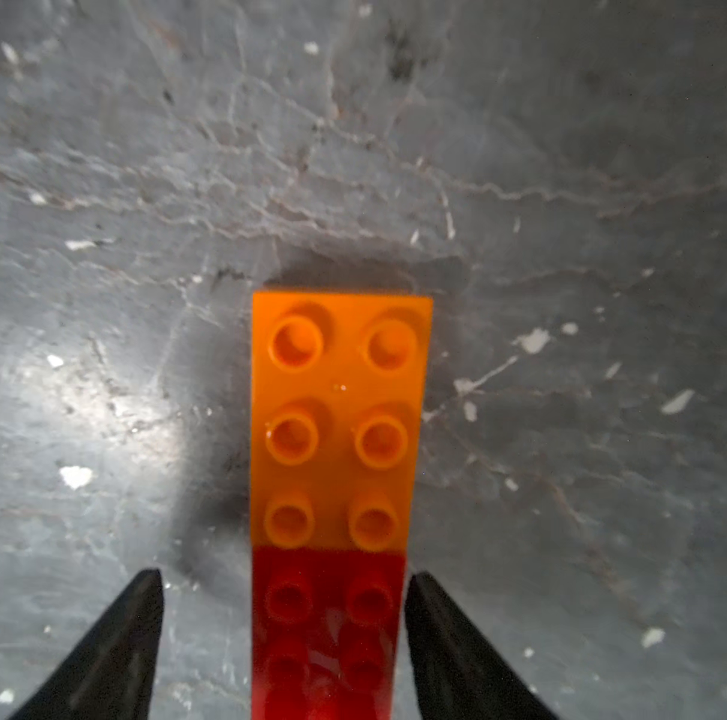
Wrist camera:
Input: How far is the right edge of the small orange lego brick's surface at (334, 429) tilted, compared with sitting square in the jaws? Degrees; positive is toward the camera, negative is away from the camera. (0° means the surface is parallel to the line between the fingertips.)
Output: 1
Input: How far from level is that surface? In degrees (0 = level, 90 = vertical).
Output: 2°.
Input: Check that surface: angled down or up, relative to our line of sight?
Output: Down.
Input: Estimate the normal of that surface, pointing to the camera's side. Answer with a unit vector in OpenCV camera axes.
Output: [0.14, 0.21, -0.97]
